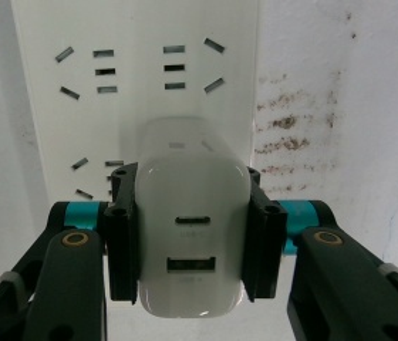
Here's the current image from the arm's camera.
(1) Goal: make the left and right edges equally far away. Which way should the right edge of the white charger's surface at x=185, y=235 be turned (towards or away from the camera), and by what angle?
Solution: Turn it towards the camera by 6°
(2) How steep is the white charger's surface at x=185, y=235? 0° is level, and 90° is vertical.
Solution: 3°
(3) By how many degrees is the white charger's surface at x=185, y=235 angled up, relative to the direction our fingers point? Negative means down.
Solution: 0
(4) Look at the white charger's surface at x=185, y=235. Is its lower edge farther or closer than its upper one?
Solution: Farther
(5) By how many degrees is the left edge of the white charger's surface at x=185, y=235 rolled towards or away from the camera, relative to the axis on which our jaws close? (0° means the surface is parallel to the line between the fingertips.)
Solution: Away by 1°
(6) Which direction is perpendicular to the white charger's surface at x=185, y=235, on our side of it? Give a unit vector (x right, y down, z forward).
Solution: [0.14, 0.31, -0.94]
